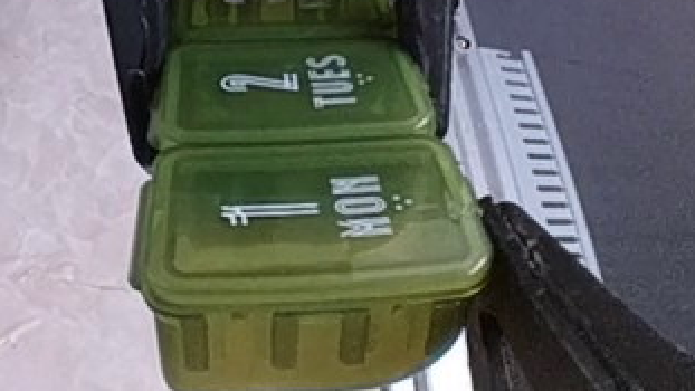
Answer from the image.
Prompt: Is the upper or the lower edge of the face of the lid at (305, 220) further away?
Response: upper

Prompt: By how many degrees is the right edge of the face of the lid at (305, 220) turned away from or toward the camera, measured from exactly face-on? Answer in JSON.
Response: {"direction": "away", "degrees": 1}

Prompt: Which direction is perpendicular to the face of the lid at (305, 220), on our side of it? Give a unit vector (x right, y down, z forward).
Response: [0.04, -0.72, -0.69]

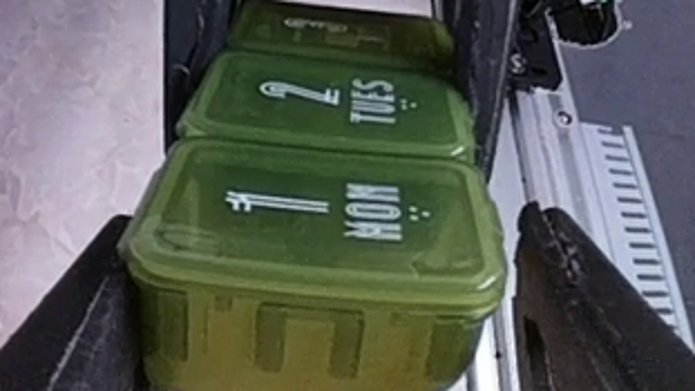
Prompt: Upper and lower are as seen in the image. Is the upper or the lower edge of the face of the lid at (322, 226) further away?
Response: upper

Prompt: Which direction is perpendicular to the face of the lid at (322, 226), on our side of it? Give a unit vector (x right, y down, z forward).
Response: [0.07, -0.79, -0.61]

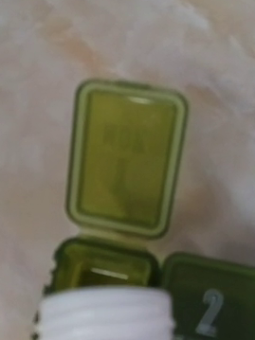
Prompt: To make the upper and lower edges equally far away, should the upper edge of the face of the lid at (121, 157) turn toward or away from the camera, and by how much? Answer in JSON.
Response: {"turn": "away", "degrees": 16}

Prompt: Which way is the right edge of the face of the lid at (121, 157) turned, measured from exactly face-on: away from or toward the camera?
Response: toward

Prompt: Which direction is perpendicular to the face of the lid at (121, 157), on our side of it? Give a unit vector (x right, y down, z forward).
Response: [-0.18, 0.29, -0.94]

